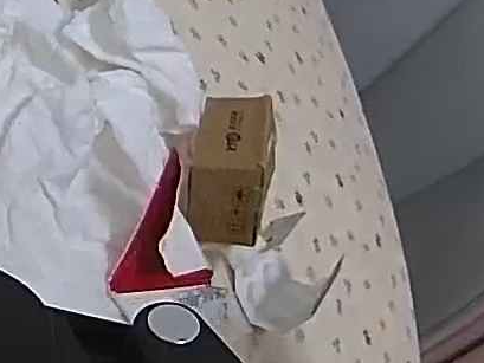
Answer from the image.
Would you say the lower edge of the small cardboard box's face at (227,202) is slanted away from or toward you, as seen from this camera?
away from me
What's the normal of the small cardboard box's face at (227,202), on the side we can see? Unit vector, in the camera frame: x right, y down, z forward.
[-0.05, 0.58, -0.81]
